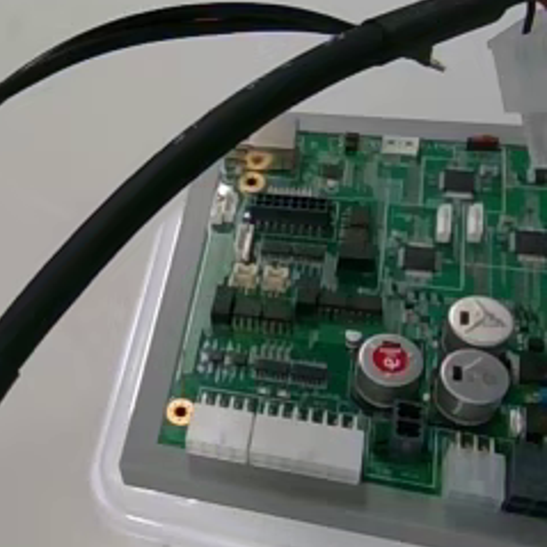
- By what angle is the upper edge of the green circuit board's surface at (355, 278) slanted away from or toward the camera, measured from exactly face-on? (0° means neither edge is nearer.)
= Away by 36 degrees
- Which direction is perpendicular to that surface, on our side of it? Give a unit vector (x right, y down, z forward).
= x=-0.01, y=-0.59, z=-0.81
